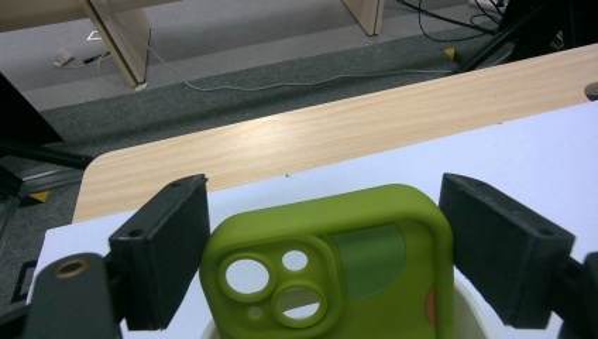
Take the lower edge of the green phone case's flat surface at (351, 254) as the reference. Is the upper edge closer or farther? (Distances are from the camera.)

closer

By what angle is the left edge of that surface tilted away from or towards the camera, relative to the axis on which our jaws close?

0°

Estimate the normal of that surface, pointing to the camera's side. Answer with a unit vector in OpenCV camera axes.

(0.00, 0.26, -0.97)

